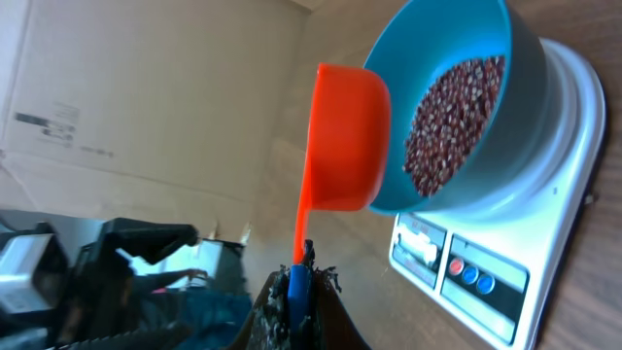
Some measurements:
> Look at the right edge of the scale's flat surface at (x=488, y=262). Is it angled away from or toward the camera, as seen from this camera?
Toward
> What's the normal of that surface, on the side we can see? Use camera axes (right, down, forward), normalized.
(-0.92, -0.13, -0.36)
